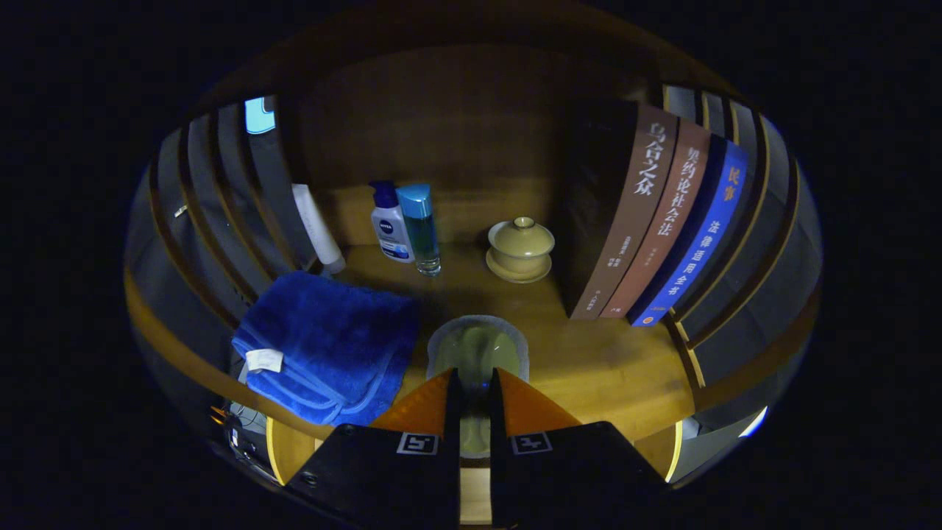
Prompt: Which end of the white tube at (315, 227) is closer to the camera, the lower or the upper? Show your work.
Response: Ends: lower (339, 271); upper (297, 181)
Axis, upper to lower (right, down, forward): x=0.04, y=0.75, z=0.67
Result: the upper end

